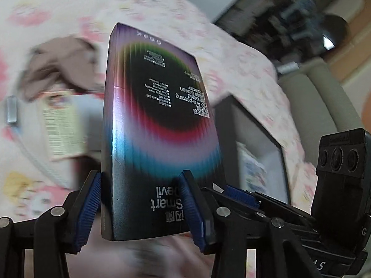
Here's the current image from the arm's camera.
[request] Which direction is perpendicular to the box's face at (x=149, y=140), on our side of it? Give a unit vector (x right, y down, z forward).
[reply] [0.63, -0.34, -0.69]
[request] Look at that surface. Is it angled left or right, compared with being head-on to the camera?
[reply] Right
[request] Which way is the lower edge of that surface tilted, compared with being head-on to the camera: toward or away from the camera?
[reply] Toward the camera
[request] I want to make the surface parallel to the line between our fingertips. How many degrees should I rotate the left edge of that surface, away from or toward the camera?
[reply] Turn it away from the camera by 26°
